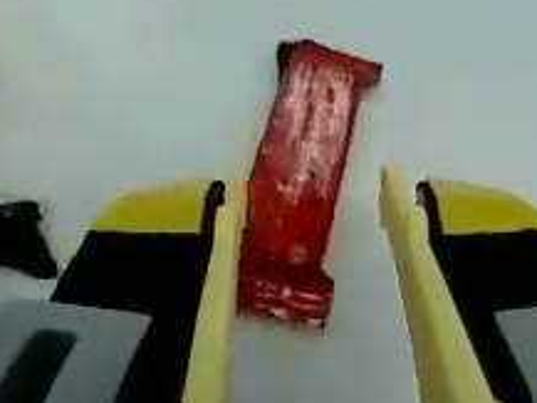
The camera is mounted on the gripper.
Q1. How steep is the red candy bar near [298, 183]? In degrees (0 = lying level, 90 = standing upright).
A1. 2°

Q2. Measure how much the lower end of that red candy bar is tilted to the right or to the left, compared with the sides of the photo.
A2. 10° left

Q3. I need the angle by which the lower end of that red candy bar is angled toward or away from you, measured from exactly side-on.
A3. 13° toward

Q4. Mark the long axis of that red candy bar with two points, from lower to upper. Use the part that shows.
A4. [273, 320] and [323, 44]

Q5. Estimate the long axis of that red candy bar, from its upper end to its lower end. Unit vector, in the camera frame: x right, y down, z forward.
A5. (-0.19, 0.97, -0.17)

